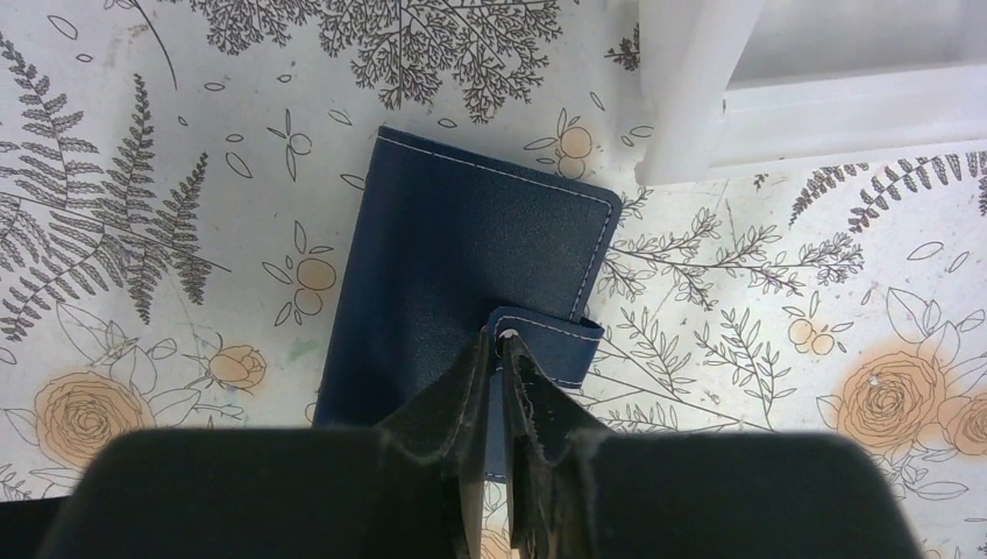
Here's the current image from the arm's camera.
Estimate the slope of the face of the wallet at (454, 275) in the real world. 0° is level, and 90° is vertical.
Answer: 3°
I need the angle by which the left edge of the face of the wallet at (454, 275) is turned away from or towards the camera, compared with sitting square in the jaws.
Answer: 0°
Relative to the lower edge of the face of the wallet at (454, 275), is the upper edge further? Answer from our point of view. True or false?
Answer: false
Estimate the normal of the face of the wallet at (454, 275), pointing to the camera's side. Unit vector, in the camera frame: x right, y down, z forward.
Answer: x=-0.02, y=0.25, z=-0.97
